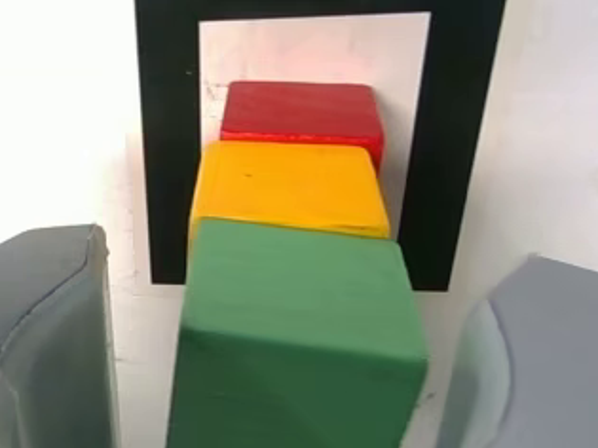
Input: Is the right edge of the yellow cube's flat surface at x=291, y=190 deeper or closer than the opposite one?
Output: Deeper.
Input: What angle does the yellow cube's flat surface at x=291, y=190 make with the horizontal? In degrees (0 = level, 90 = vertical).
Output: 90 degrees.
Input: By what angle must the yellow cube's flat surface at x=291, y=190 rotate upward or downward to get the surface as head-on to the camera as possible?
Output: Turn it downward by 64 degrees.
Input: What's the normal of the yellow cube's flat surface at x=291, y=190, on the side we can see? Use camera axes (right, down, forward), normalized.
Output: x=0.09, y=-0.88, z=-0.47
